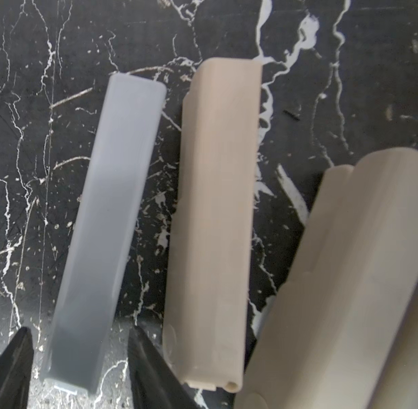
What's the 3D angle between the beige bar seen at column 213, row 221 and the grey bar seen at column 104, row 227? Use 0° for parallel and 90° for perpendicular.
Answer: 10 deg
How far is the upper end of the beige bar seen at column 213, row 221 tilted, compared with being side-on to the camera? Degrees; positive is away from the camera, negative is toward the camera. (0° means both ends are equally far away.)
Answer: 1
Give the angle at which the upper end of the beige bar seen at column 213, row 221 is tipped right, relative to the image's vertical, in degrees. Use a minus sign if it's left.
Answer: 5
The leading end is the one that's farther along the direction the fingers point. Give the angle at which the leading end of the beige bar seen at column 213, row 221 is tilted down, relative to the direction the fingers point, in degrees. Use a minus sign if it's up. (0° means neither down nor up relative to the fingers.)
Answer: -62
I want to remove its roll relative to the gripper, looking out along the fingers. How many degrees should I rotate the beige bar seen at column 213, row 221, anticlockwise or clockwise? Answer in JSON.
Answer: {"turn": "anticlockwise", "degrees": 6}
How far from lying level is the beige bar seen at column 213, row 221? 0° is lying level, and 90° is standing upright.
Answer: 3 deg
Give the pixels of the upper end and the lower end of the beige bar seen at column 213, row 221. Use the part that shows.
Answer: column 227, row 55 and column 199, row 390
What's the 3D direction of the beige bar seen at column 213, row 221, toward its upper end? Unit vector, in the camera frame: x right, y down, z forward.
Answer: [0.08, -0.99, 0.08]
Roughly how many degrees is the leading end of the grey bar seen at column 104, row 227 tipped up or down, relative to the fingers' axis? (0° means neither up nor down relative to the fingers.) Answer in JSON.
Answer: {"direction": "up", "degrees": 60}
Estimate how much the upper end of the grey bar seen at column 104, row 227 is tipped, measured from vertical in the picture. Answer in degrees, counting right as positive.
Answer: 14
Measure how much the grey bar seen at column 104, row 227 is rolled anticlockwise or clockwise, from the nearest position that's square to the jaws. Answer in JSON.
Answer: {"direction": "clockwise", "degrees": 17}
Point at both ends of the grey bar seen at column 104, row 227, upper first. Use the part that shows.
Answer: column 141, row 77 and column 63, row 389
